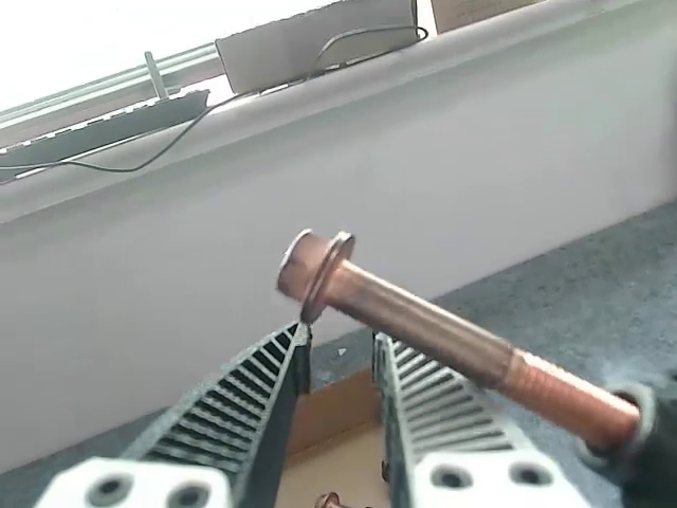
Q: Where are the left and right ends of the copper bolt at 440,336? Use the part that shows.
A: 285,254 and 631,437
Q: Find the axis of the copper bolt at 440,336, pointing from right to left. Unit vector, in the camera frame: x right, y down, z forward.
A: (-0.88, -0.46, 0.11)
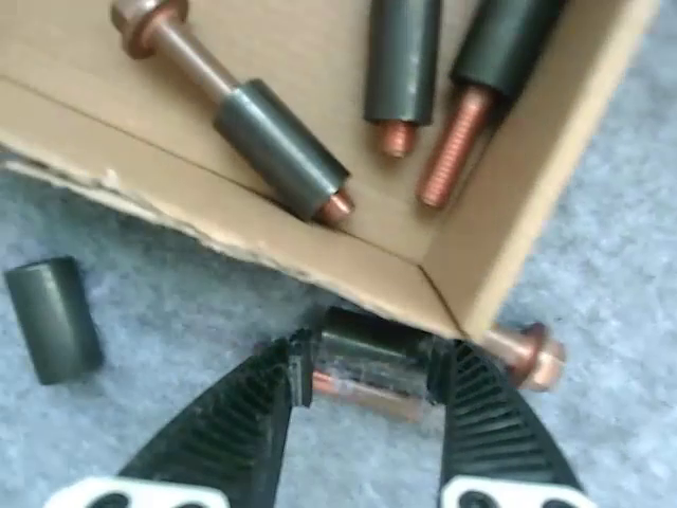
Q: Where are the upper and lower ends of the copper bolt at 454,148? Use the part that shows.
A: 483,86 and 427,205
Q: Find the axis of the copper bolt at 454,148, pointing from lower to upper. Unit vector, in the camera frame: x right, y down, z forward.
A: (0.38, -0.89, -0.26)
